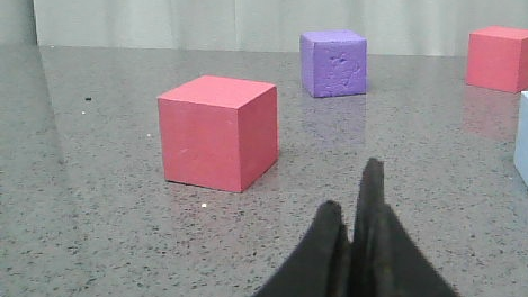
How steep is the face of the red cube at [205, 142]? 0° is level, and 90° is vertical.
90°
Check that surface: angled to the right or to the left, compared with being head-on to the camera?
to the left
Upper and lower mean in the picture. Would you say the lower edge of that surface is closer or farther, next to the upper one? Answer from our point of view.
farther
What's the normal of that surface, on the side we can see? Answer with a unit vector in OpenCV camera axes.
(-0.44, 0.36, -0.83)
